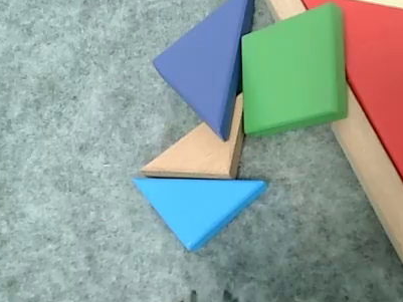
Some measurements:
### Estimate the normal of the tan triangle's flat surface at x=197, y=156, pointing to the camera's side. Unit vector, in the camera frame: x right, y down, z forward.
x=-0.42, y=-0.48, z=-0.77

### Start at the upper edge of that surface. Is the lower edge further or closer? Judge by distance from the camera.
Closer

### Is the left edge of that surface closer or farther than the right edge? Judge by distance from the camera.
Farther

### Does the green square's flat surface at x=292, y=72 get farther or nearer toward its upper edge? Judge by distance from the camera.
Farther

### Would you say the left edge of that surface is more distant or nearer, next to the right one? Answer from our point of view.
More distant

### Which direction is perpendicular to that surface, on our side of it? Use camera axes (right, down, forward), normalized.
x=-0.60, y=-0.18, z=-0.78

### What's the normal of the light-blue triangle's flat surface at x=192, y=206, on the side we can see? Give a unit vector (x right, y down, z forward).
x=-0.32, y=-0.36, z=-0.88

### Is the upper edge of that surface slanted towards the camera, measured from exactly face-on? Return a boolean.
False

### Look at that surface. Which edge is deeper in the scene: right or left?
Left

